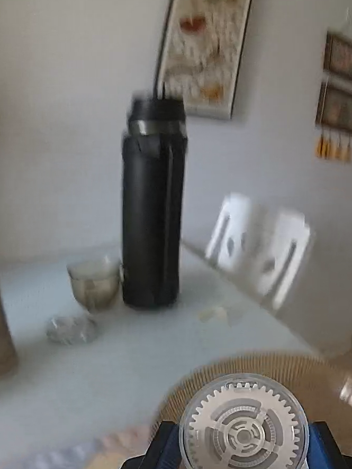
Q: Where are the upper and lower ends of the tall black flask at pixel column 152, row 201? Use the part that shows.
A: column 156, row 95 and column 154, row 310
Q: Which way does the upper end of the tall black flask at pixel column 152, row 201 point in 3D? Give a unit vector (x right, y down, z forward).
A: [0.00, -0.98, -0.22]
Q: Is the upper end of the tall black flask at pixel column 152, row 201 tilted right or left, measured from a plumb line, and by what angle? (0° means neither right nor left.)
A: 2° left
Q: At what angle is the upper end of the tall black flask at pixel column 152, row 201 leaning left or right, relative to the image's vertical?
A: 0°
